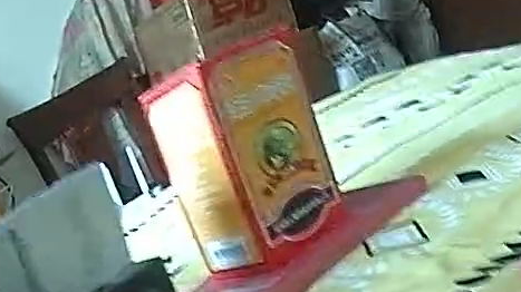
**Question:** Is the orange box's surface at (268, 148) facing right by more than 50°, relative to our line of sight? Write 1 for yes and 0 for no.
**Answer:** 0

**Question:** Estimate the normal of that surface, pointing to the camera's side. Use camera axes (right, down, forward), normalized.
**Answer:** [0.57, -0.16, -0.81]

